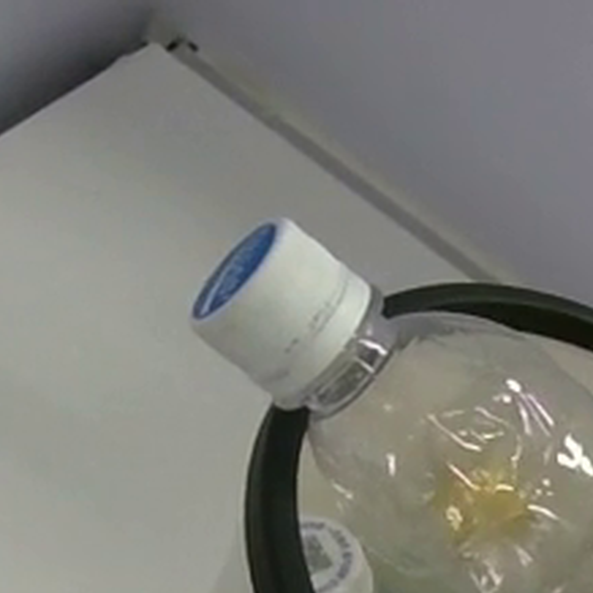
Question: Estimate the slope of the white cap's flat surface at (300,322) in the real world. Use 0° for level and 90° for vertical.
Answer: 62°

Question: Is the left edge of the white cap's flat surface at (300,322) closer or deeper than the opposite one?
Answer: Closer

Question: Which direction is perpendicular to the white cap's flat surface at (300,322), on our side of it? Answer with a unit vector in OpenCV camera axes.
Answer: x=0.42, y=0.34, z=-0.84

